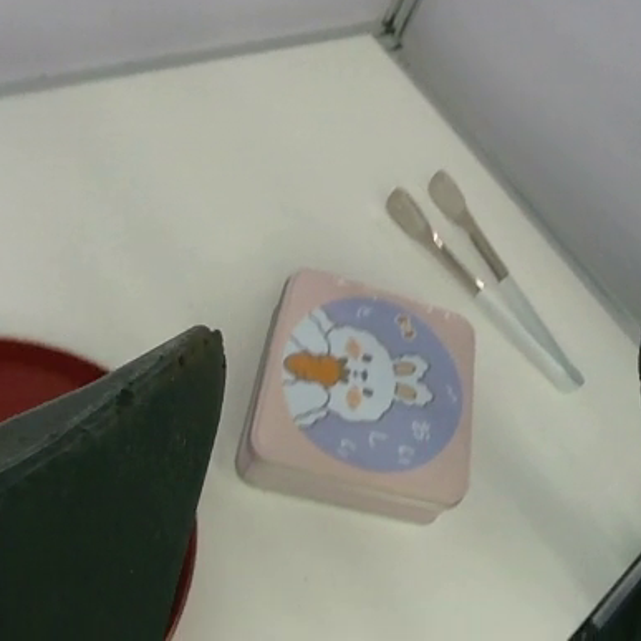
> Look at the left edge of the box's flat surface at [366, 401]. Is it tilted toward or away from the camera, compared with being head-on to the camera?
toward the camera
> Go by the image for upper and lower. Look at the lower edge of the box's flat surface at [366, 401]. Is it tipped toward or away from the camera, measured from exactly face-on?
toward the camera
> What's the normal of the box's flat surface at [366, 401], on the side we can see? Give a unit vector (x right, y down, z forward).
[0.26, -0.48, -0.84]
